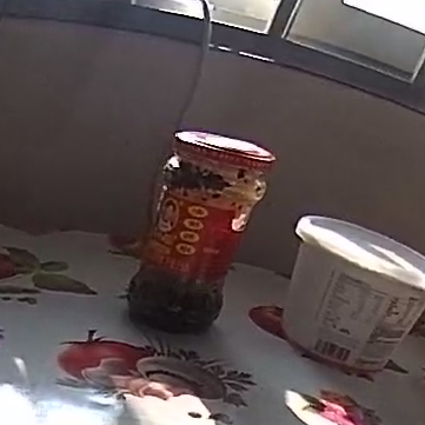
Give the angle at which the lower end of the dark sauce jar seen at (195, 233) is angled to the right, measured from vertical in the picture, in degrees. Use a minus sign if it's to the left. -19
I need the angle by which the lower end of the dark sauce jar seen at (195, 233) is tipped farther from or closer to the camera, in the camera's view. 16° farther from the camera.
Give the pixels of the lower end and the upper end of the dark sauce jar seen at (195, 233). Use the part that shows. (163, 331) and (229, 136)
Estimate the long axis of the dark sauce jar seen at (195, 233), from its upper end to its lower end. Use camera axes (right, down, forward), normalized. [-0.29, 0.93, 0.24]
